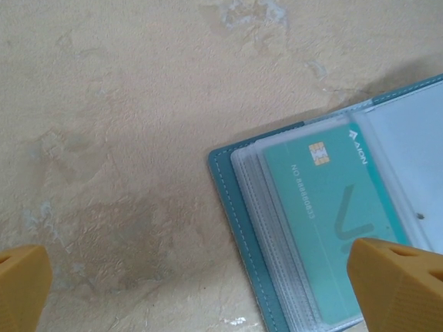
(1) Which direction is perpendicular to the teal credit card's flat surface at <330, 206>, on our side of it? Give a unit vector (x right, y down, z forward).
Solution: (0.16, -0.11, -0.98)
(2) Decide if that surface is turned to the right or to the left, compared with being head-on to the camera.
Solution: right
